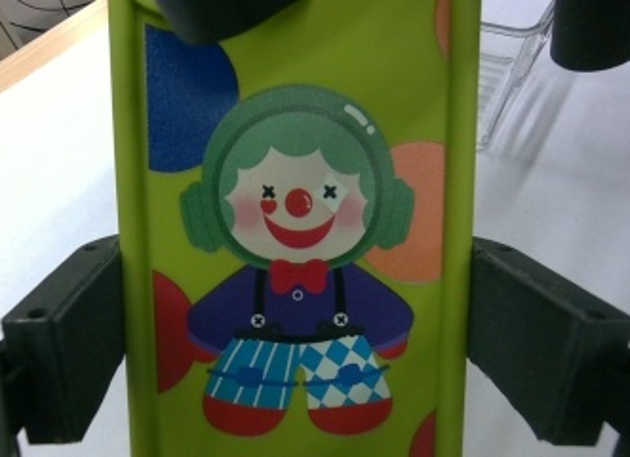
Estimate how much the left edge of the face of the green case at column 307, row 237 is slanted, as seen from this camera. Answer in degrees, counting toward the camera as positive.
8

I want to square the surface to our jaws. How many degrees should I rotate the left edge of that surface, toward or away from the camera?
Turn it 1° away from the camera

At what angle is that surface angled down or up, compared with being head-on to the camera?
8° down

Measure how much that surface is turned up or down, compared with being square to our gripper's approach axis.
11° up

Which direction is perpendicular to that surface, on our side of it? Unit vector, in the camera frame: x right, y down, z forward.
x=0.15, y=0.11, z=-0.98

